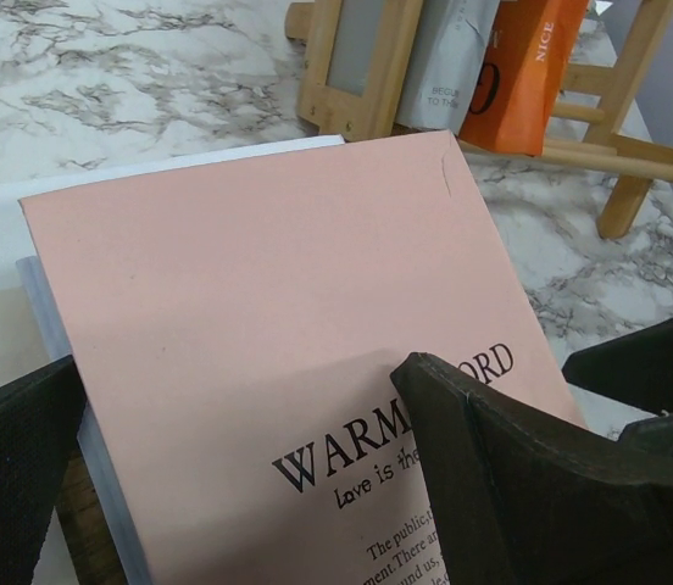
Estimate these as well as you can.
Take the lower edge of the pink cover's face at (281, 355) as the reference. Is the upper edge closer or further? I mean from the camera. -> further
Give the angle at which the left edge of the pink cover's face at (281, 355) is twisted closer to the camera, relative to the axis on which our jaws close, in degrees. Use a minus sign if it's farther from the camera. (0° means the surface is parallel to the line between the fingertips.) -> 25
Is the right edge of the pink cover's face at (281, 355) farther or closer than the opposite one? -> farther
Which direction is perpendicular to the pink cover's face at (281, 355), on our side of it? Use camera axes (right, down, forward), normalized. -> [0.53, -0.26, -0.80]
